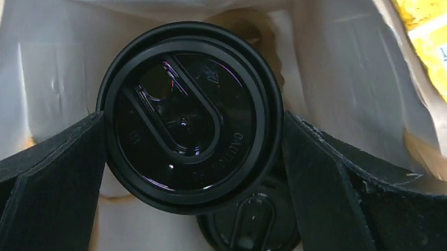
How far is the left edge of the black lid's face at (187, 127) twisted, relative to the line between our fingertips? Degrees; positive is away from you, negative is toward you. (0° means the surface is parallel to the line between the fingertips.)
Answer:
6
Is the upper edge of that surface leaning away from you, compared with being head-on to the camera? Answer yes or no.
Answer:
No
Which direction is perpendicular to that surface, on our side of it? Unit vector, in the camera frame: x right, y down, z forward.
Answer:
[-0.04, 0.19, -0.98]
